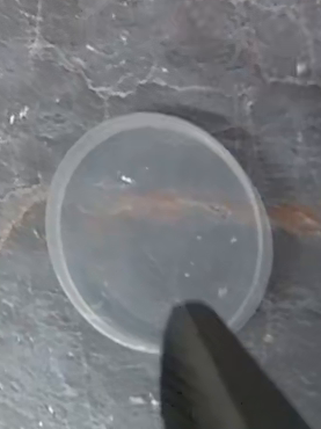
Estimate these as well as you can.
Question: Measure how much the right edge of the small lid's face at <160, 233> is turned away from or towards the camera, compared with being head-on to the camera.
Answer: 6 degrees towards.

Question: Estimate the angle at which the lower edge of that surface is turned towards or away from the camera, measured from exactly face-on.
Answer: 5 degrees towards.

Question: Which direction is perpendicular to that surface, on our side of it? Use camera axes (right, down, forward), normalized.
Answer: [-0.10, -0.11, -0.99]

